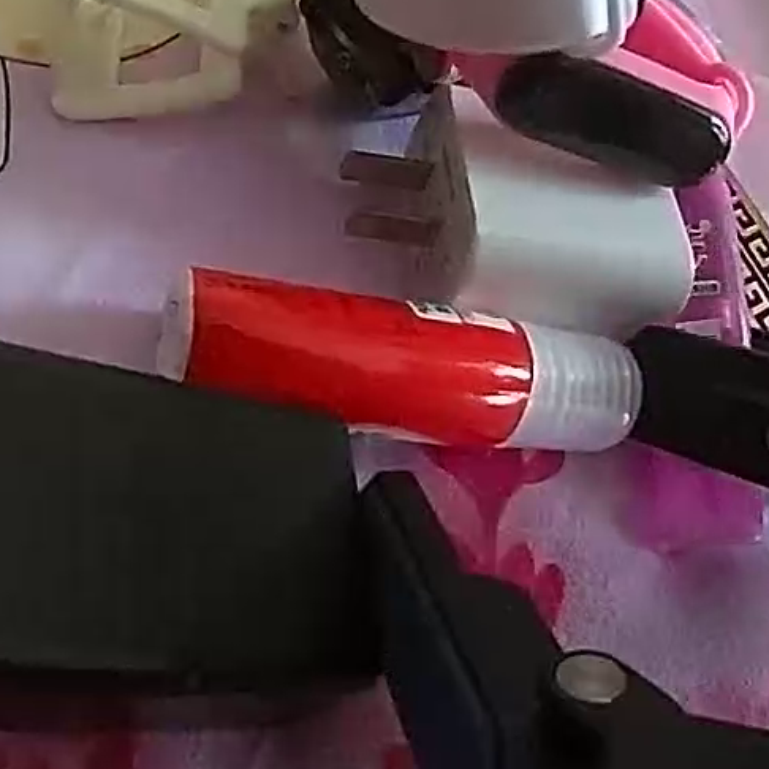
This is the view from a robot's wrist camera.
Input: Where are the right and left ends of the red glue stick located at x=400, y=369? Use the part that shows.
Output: x=637, y=413 and x=161, y=322
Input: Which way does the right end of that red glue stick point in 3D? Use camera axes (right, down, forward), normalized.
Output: [0.90, 0.17, 0.40]
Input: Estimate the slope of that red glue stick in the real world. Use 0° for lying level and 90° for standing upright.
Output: 6°
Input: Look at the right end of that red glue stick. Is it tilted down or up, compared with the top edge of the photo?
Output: Down
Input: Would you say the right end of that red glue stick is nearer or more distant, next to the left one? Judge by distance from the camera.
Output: More distant
